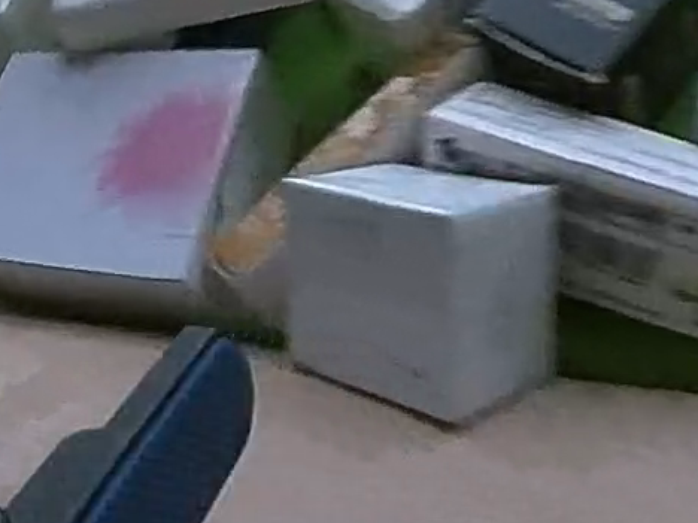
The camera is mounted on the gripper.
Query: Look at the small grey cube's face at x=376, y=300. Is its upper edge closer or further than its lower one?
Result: closer
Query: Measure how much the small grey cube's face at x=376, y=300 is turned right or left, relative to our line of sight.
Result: left by 40 deg
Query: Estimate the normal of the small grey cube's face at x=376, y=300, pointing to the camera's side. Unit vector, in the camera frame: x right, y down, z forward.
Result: (-0.64, 0.24, -0.73)
